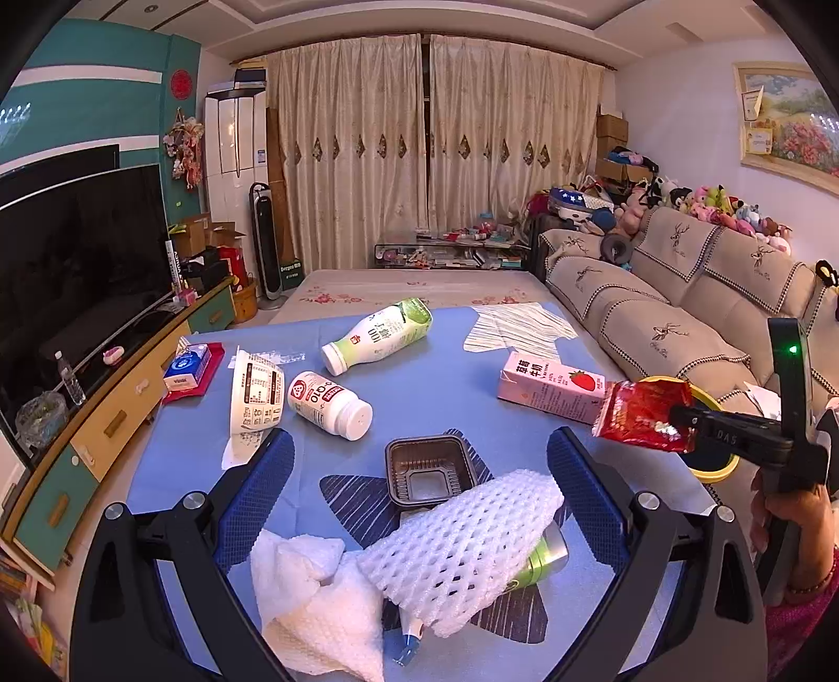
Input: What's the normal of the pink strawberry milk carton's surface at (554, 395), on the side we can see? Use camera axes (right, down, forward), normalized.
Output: [-0.45, 0.40, -0.80]
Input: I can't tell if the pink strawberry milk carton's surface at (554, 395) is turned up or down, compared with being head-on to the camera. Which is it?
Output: Down
